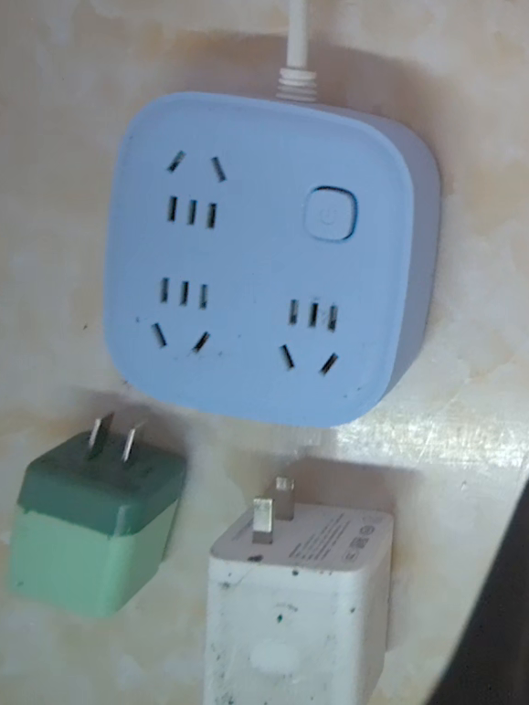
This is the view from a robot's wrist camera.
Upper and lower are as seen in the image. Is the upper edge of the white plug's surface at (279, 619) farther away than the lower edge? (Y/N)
N
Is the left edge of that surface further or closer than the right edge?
Further
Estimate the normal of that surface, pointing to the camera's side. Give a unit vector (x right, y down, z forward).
(-0.50, 0.31, -0.81)
